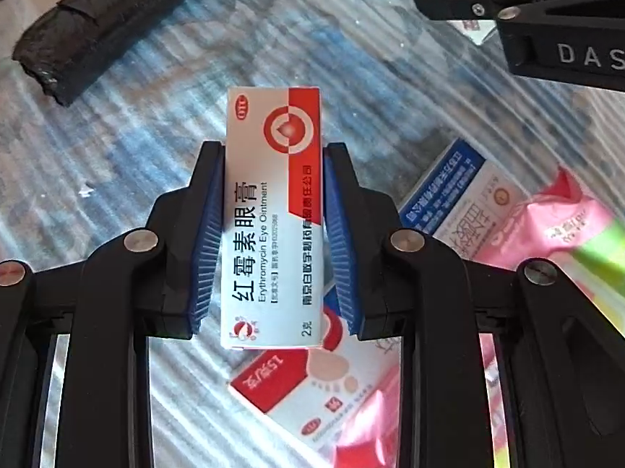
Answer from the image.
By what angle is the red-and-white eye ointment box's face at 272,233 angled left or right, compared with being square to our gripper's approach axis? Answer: Right by 1 deg
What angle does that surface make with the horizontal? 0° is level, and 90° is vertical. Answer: 13 deg
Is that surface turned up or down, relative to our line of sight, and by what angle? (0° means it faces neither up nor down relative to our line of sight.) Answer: Down by 2 deg
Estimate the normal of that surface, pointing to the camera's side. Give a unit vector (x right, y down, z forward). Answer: (0.11, 0.03, -0.99)
